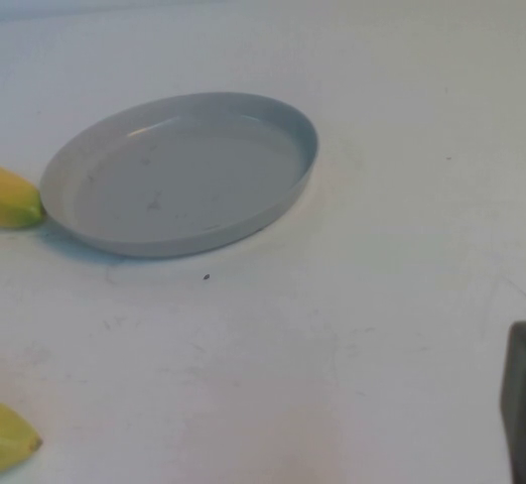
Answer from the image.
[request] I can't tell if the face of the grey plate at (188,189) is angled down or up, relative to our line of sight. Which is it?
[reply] Up
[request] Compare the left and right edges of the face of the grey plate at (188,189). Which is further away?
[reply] The left edge
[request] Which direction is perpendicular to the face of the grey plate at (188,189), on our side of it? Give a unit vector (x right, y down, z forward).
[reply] [-0.15, -0.76, -0.64]
